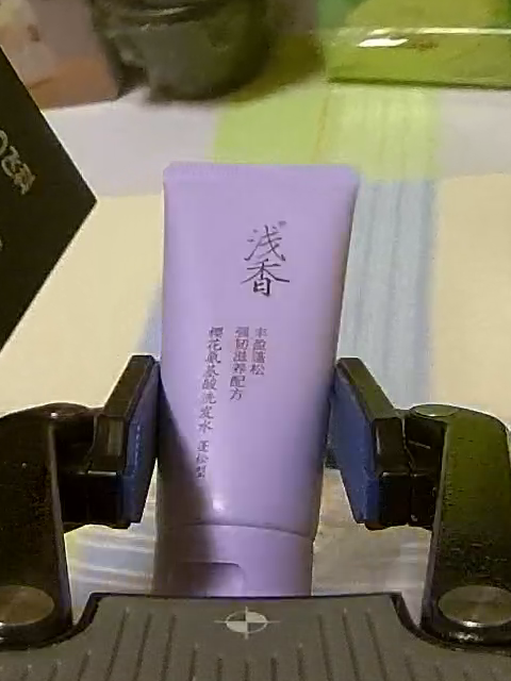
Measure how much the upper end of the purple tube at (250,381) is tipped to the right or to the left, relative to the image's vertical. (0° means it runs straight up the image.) 5° right
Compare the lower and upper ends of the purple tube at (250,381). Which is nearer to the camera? lower
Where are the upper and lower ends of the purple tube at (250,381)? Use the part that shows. (267,160) and (231,600)
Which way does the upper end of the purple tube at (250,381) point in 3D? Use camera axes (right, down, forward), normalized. x=0.08, y=-0.97, z=0.24
